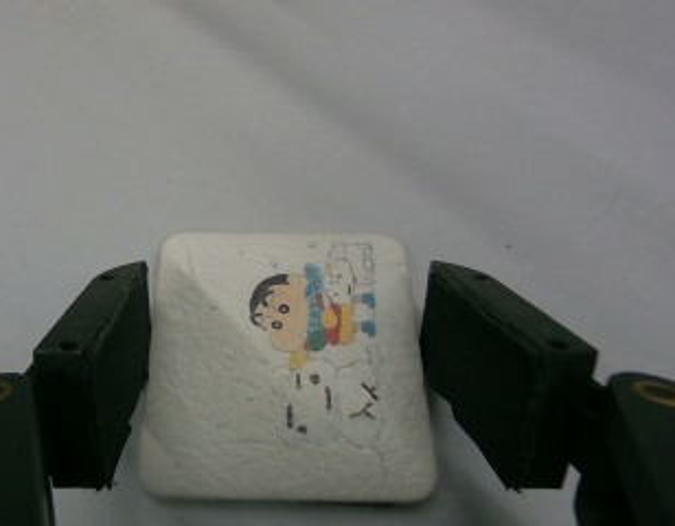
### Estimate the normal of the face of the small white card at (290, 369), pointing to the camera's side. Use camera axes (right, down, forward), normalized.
(0.14, -0.42, -0.90)

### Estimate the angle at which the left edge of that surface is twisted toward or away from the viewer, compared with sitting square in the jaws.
Away from the viewer by 2°.

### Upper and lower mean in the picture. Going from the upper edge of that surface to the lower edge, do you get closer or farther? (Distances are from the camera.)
Closer.

